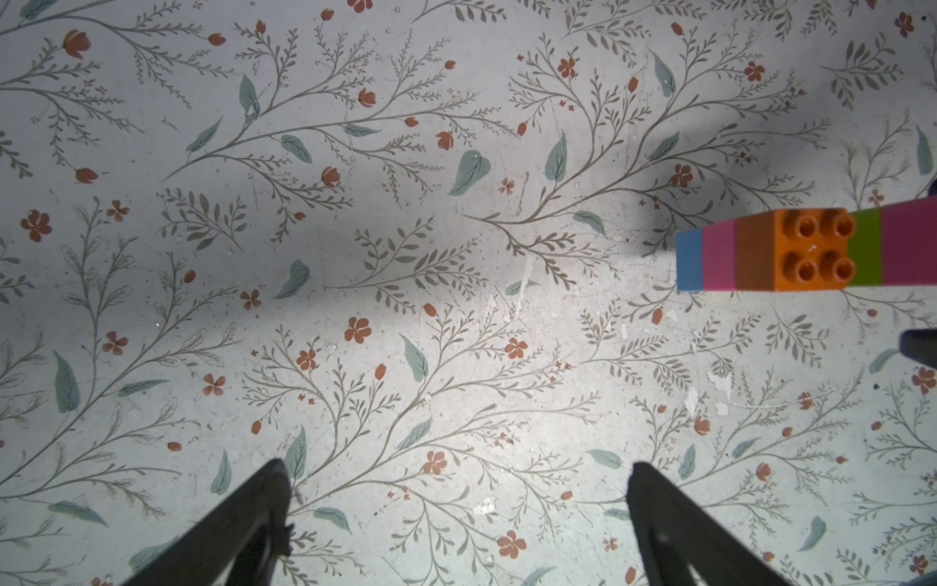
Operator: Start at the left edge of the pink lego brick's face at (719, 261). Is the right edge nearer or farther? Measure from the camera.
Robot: Nearer.
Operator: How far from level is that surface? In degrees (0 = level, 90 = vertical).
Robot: 85°.
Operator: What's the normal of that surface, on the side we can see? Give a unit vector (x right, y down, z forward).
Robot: [-1.00, 0.05, 0.00]
